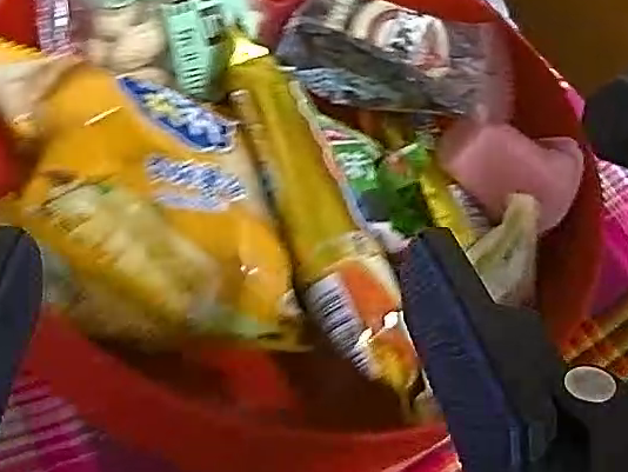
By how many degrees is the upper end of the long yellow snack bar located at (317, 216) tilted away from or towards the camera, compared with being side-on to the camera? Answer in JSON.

{"direction": "away", "degrees": 25}

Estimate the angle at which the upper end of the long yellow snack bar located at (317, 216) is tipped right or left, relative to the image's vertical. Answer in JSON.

{"direction": "left", "degrees": 23}

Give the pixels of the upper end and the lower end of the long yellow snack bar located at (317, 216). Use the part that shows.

(237, 28) and (395, 403)

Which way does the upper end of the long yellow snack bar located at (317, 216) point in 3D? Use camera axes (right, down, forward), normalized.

x=-0.35, y=-0.86, z=0.38

